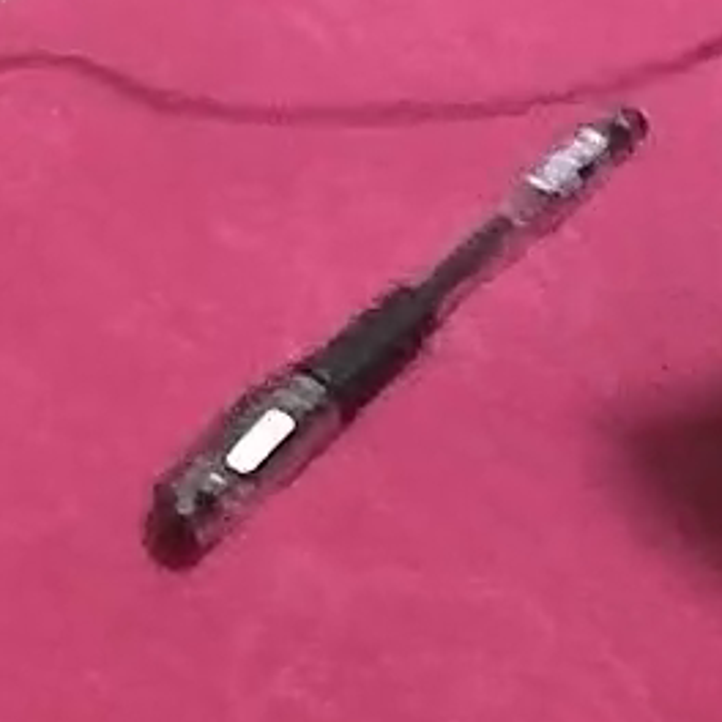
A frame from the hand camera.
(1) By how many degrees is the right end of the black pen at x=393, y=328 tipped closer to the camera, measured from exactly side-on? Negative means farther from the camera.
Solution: -49
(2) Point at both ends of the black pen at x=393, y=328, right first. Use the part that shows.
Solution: x=642, y=115 and x=151, y=550
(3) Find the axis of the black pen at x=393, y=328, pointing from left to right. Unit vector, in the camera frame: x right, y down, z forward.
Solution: [0.52, -0.47, 0.71]
